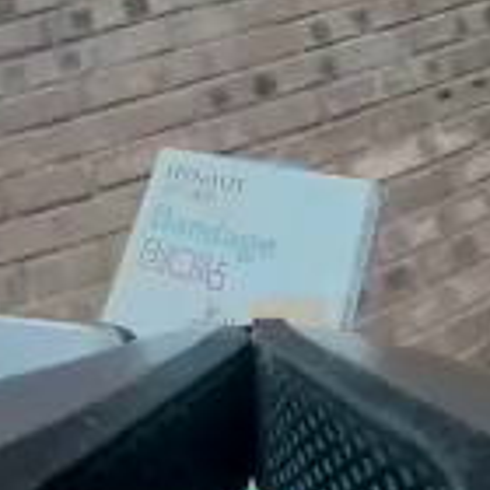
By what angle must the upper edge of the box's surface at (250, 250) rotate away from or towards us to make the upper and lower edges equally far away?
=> Turn it towards us by 10°
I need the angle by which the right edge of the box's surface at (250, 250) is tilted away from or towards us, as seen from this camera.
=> Towards by 22°
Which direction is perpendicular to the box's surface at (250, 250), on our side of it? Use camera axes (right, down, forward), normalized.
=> [-0.38, -0.17, -0.91]
